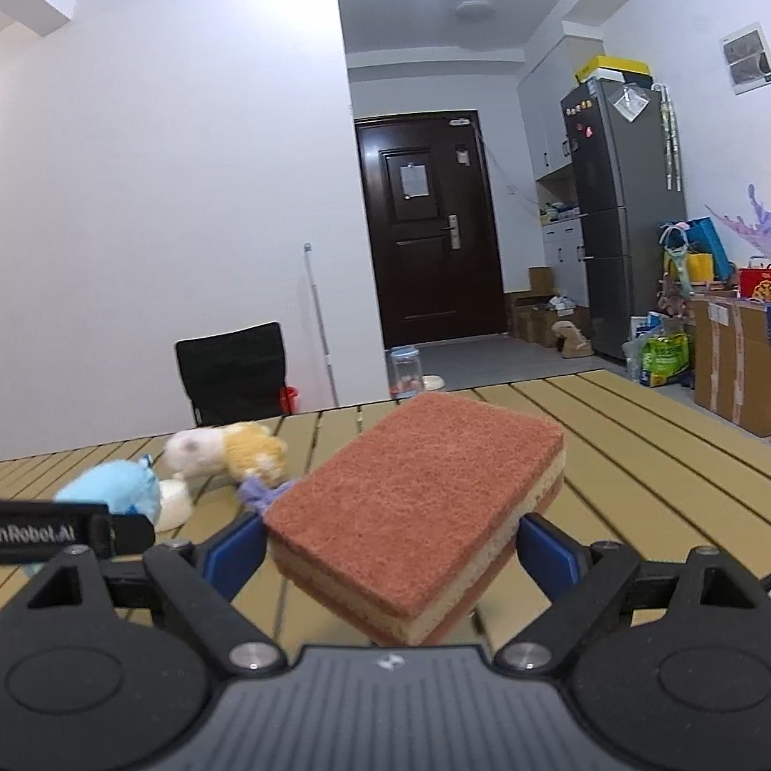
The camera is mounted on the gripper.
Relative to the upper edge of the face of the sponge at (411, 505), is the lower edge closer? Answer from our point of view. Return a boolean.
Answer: true
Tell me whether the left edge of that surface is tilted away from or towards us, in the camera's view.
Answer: away
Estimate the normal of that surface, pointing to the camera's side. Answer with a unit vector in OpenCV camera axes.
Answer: [-0.15, -0.84, -0.52]
